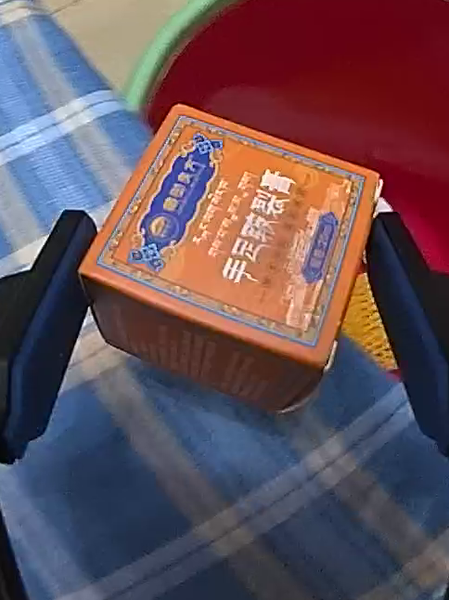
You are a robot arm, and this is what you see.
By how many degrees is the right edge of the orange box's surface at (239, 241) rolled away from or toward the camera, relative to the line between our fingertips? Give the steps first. Normal (right, down, forward): (0.04, -0.34, -0.94)
Line between the fingertips: (1.00, 0.01, -0.01)
Result: Away by 2°
